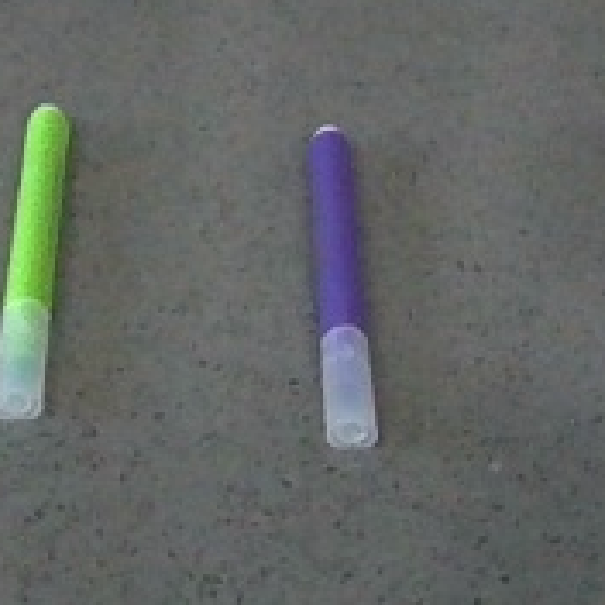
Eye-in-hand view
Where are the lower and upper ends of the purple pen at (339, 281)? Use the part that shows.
(351, 446) and (328, 125)
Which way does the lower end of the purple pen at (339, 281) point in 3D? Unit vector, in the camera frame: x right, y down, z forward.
x=0.03, y=0.73, z=-0.68
